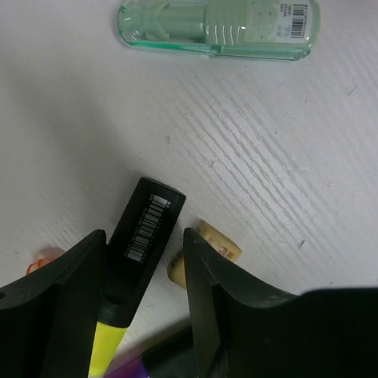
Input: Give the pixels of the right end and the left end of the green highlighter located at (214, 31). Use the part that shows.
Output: (317, 37) and (118, 26)
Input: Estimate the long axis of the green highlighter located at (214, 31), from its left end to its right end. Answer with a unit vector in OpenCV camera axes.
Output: (0.99, 0.05, 0.10)
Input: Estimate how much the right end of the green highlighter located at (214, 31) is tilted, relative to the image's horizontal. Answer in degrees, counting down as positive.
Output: 3
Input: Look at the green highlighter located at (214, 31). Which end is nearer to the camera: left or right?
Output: Left.
